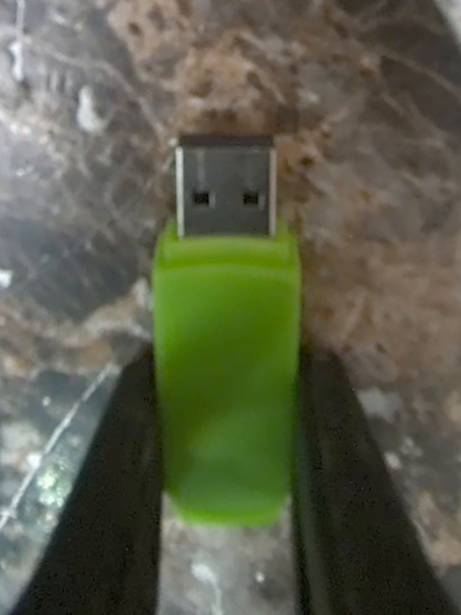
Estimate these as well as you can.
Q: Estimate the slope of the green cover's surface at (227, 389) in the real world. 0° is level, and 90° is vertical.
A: 5°
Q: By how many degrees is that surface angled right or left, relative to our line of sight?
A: 0°
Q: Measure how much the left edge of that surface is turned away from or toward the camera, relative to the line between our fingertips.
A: 1° toward
